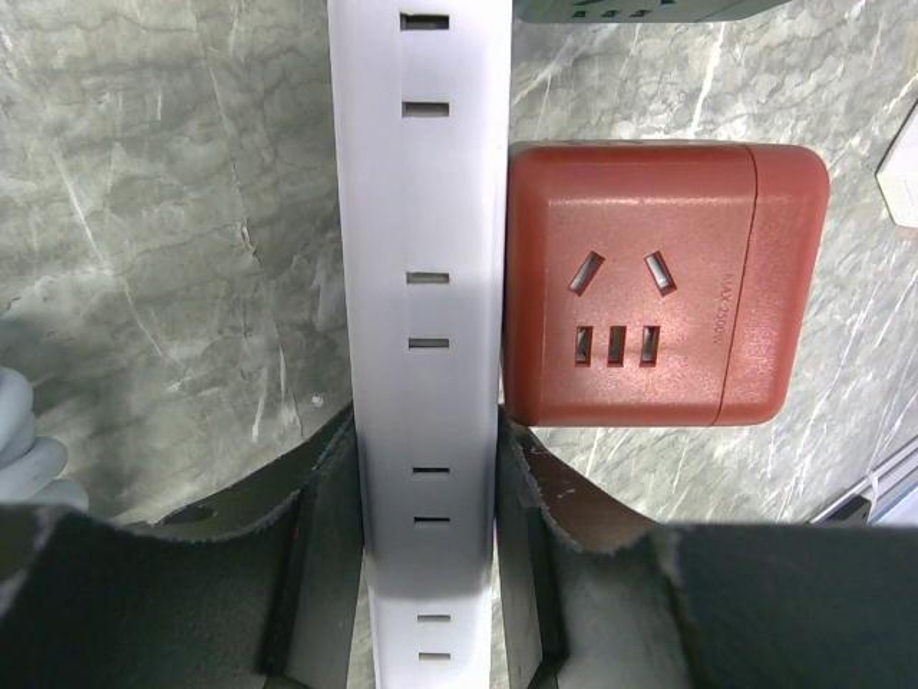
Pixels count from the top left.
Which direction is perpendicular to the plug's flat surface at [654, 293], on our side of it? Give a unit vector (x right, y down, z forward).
x=0.01, y=0.33, z=-0.94
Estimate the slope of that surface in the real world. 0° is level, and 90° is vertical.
31 degrees.
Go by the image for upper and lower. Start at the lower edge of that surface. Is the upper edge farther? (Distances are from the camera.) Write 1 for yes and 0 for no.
0
